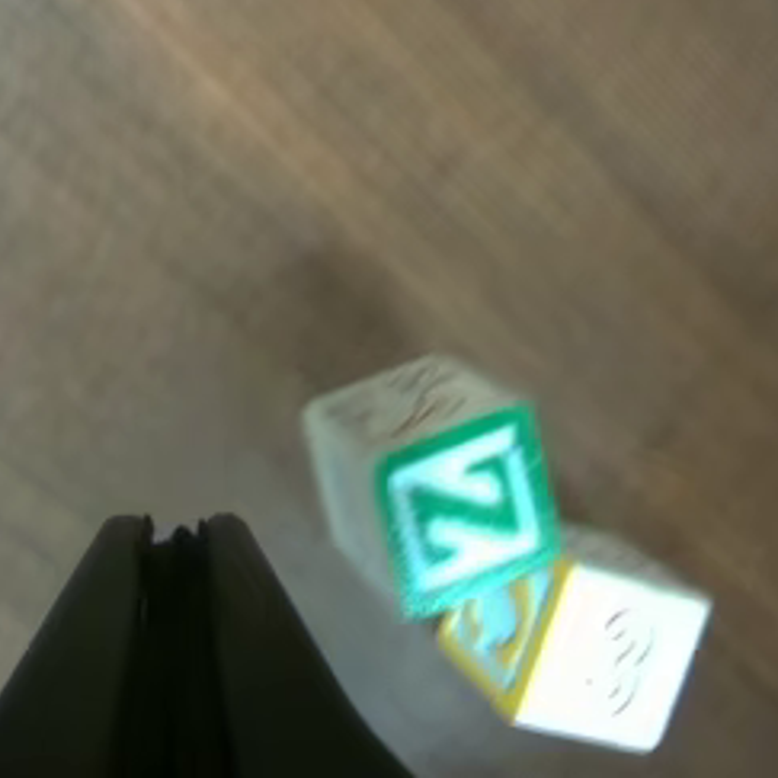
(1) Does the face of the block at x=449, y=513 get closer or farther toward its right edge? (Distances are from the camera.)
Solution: farther
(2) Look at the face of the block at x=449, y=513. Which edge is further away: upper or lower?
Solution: lower
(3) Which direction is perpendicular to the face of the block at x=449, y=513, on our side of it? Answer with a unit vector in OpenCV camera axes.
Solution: x=0.38, y=0.26, z=-0.89
